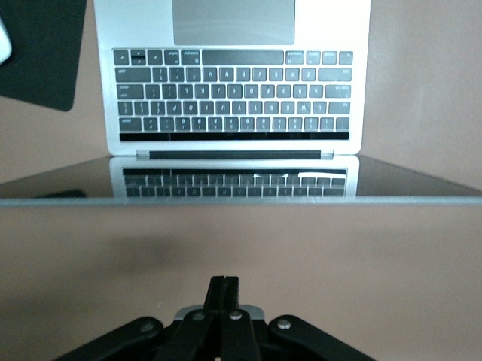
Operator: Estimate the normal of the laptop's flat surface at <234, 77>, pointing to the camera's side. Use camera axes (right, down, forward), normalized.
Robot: x=0.02, y=0.17, z=-0.98
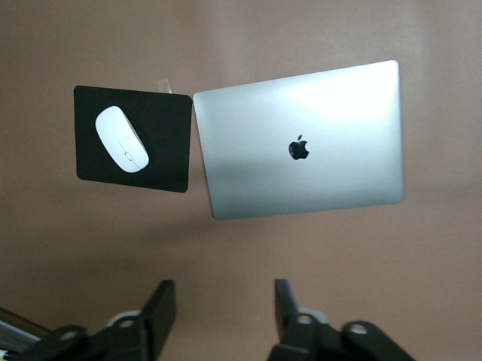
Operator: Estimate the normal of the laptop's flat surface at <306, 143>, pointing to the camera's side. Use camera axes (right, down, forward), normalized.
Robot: x=-0.14, y=0.20, z=-0.97
